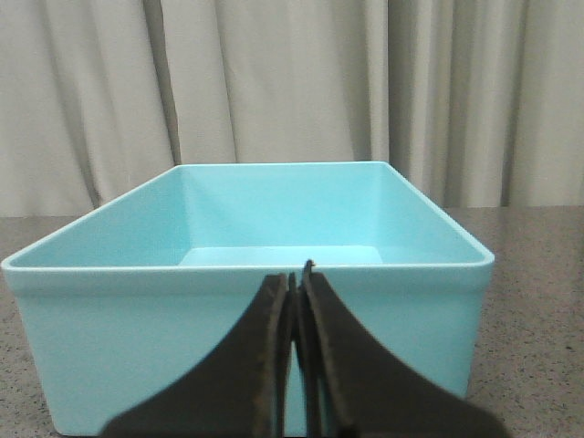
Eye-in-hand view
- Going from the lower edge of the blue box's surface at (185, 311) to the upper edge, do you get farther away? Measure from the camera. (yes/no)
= no
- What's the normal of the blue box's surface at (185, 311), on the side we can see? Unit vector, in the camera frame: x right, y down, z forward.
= x=-0.04, y=0.36, z=-0.93
